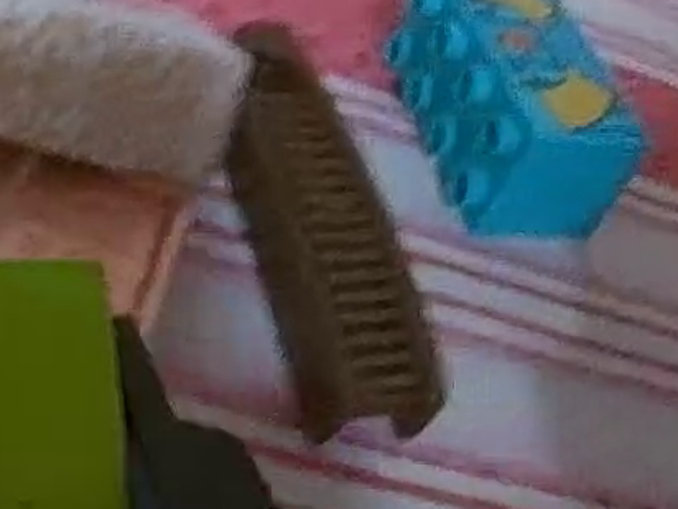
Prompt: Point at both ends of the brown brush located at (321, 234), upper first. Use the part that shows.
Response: (250, 24) and (381, 447)

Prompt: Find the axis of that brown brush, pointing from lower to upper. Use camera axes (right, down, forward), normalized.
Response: (-0.27, -0.79, 0.55)

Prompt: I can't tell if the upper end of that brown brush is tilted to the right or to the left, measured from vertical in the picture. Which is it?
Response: left

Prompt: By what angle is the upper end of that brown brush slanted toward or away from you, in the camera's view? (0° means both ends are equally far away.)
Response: away by 37°

